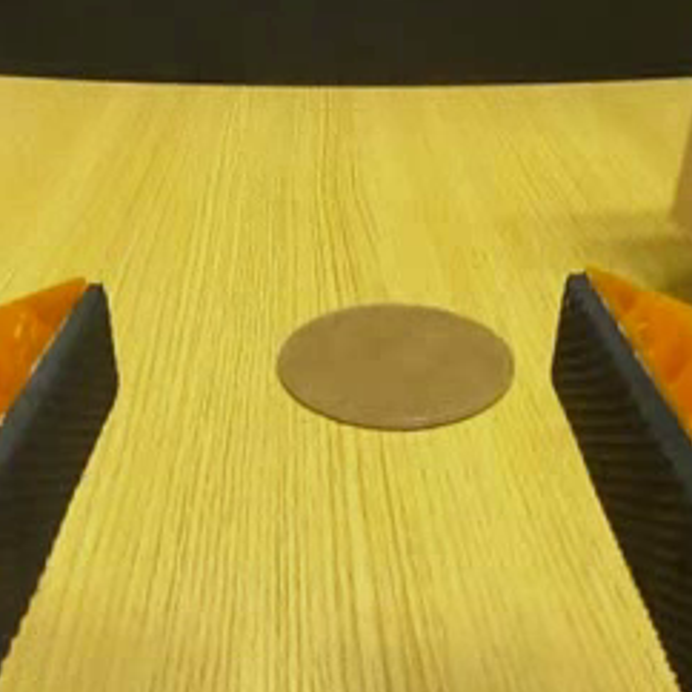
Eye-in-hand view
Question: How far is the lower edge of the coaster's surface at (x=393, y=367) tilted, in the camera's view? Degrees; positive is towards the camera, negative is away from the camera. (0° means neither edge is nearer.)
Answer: 49

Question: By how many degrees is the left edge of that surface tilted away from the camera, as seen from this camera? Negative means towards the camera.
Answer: -4

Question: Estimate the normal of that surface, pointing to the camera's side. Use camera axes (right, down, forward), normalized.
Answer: x=0.02, y=-0.78, z=-0.63

